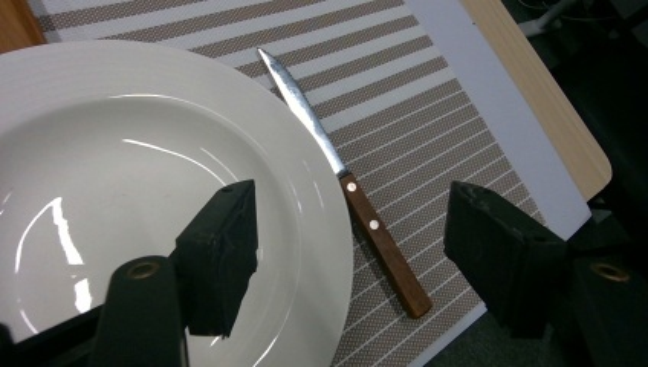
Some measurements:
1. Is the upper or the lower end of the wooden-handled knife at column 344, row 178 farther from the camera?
upper
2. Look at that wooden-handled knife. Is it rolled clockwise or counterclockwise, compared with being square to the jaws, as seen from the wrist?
CCW
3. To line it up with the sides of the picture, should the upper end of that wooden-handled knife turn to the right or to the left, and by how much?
turn it 31 degrees right
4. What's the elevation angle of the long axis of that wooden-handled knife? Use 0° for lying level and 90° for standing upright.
3 degrees
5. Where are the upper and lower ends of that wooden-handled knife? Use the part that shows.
column 265, row 45 and column 424, row 314
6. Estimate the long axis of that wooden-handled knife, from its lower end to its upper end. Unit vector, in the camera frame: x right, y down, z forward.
(-0.49, -0.85, 0.17)
